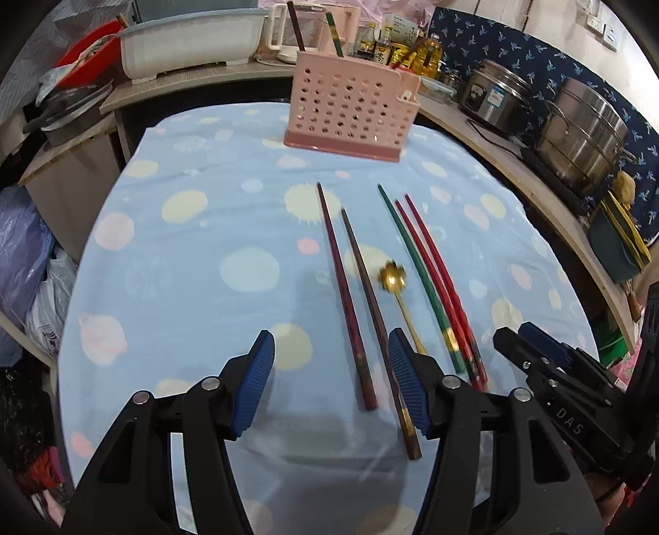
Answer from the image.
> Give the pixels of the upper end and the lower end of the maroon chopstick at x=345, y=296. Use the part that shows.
x=318, y=182 and x=371, y=409
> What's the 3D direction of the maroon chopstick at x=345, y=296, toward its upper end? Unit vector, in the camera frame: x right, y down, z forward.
x=-0.17, y=-0.79, z=0.58
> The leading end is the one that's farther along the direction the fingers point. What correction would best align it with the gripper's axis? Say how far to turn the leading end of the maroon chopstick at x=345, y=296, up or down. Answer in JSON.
{"turn": "down", "degrees": 38}
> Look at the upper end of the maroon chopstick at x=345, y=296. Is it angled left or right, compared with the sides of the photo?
left
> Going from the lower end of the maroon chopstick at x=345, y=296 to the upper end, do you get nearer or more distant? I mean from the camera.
more distant
